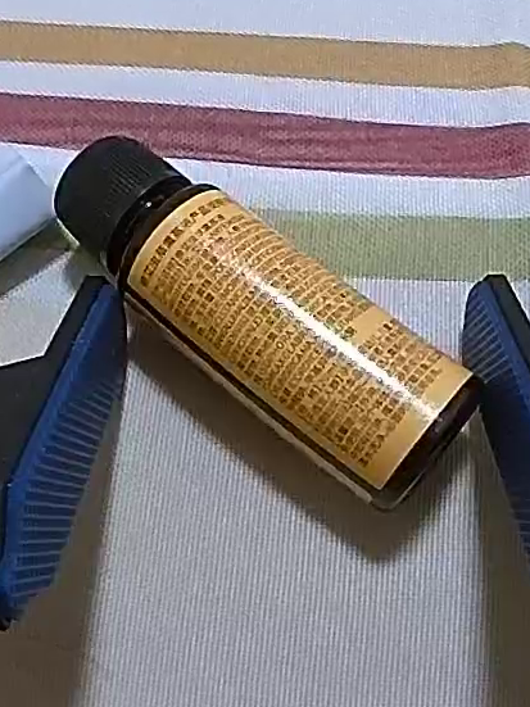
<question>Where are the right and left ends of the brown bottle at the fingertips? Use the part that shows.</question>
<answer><437, 458> and <77, 156></answer>
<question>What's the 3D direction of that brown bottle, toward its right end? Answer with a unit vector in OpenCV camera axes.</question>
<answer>(0.73, 0.63, -0.27)</answer>
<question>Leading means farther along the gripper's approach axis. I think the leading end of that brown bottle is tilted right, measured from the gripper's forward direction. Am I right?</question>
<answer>Nope.</answer>
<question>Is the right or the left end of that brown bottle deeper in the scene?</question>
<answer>The left end.</answer>
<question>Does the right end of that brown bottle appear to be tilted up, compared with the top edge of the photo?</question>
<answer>Nope.</answer>
